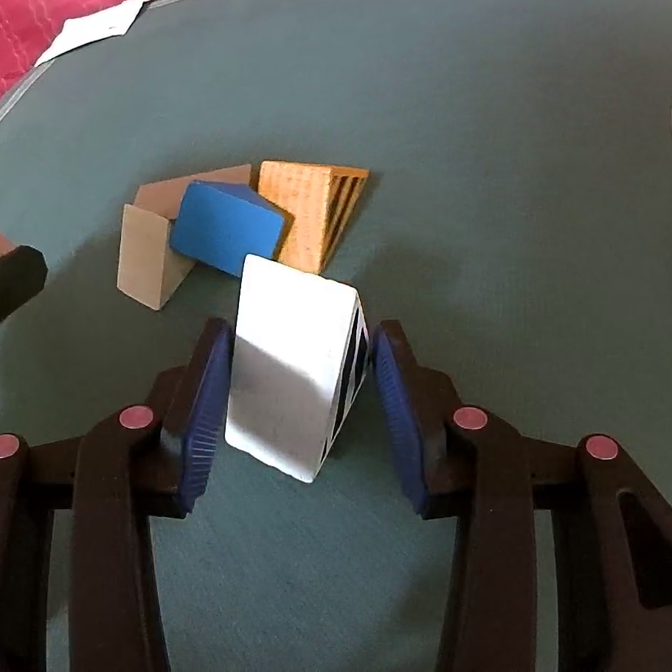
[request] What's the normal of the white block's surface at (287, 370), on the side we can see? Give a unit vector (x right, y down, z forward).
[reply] (-0.37, 0.34, -0.86)
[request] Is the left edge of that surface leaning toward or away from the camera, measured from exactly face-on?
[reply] away
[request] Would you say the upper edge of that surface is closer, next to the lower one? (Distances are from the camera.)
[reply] yes
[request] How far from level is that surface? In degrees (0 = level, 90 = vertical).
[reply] 48°
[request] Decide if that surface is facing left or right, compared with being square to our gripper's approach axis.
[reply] left
